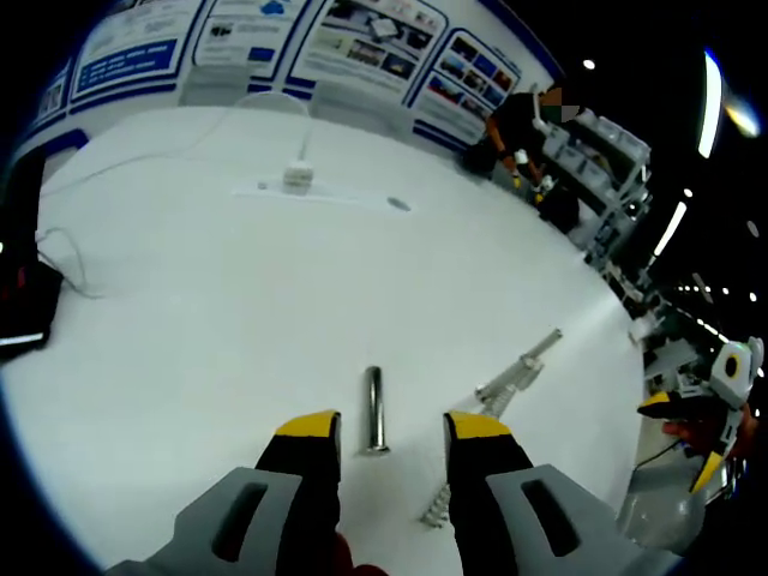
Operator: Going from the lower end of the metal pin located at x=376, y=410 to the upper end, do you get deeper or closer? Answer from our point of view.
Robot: Deeper.
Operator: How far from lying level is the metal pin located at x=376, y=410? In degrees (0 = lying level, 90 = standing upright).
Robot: 2 degrees.
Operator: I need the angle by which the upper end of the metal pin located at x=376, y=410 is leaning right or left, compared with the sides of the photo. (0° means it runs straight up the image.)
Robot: Left by 3 degrees.
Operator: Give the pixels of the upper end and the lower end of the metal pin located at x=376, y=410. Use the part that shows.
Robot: x=374, y=366 and x=378, y=454
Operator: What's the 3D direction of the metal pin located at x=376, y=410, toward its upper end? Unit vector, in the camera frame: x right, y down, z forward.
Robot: (-0.06, -0.72, 0.69)
